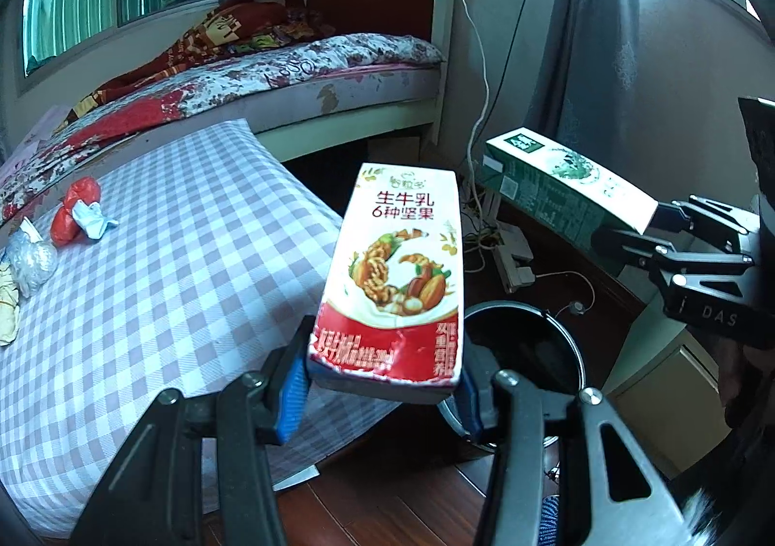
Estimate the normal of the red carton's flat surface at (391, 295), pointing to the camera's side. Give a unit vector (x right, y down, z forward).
x=-0.05, y=-0.57, z=-0.82
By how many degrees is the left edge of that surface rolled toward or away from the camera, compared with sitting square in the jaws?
5 degrees away from the camera
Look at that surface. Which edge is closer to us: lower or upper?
The lower edge
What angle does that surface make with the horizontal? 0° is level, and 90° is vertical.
7 degrees
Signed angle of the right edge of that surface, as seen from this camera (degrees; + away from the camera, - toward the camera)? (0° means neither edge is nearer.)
-2
